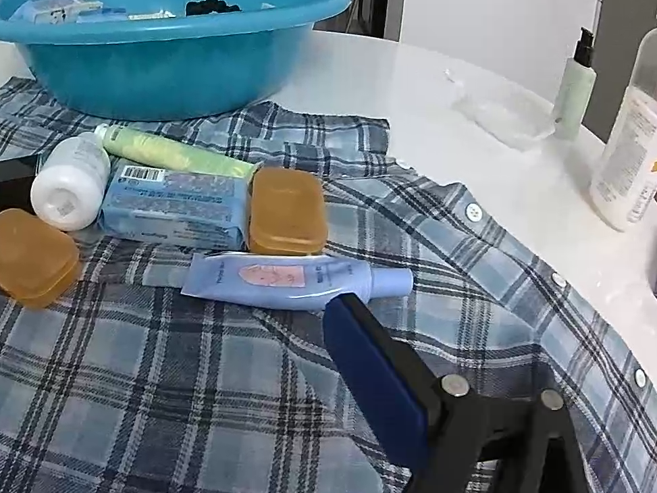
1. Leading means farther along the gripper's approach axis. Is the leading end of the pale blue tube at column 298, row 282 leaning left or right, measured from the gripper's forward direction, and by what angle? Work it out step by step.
Ends: left column 182, row 278; right column 413, row 280
Axis, right to left (right, down, forward): x=-0.99, y=-0.02, z=-0.16
Fingers: x=-0.40, y=-0.41, z=0.82
Result: 74 degrees left
